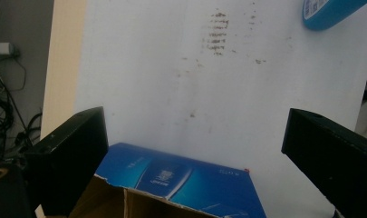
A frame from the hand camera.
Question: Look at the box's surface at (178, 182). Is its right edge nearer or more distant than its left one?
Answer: More distant

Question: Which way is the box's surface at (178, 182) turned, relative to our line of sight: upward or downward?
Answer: Up

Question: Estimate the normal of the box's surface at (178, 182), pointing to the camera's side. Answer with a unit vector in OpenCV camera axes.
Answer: [0.18, -0.98, -0.06]

